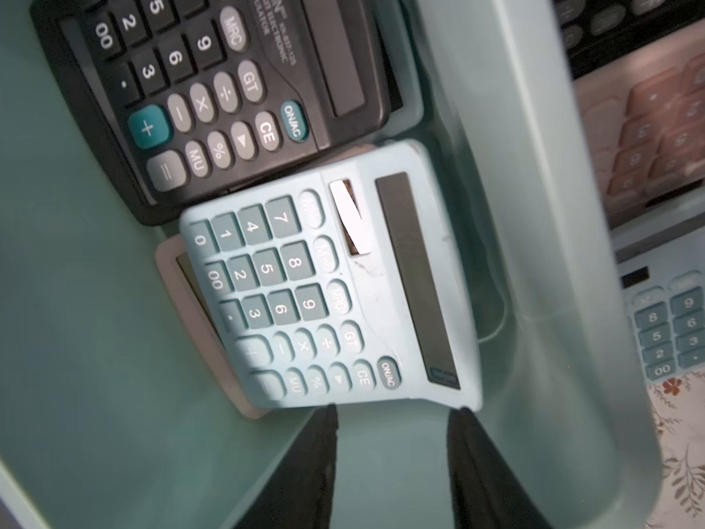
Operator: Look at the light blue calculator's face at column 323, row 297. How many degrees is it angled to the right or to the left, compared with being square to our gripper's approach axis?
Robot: left by 14 deg
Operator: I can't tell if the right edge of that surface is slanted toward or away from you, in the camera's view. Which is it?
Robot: toward
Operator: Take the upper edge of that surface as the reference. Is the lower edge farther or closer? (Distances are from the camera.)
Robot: farther
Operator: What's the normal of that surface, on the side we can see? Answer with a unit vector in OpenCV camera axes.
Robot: x=-0.37, y=0.37, z=-0.86
